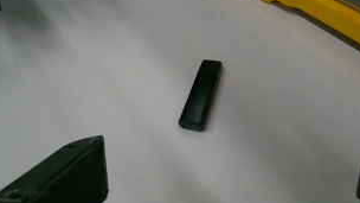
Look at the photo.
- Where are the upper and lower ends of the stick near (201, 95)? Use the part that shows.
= (215, 59) and (188, 130)
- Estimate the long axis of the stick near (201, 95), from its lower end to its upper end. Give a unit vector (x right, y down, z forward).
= x=0.33, y=-0.76, z=0.56
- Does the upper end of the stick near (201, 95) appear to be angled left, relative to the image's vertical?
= No
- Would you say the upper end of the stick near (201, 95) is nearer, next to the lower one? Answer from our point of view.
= No
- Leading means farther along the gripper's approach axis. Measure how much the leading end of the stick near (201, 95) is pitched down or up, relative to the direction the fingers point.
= 40 degrees up
